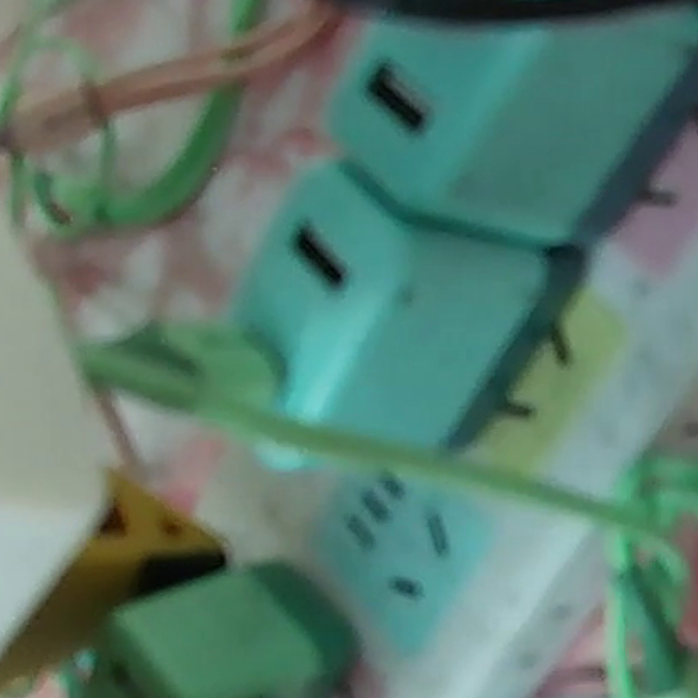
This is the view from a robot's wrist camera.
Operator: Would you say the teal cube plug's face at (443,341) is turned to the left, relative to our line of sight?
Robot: no
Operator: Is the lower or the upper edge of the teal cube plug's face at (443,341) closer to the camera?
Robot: the upper edge
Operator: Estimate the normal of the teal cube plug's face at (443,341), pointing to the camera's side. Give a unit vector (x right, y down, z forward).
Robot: [0.58, 0.59, -0.57]
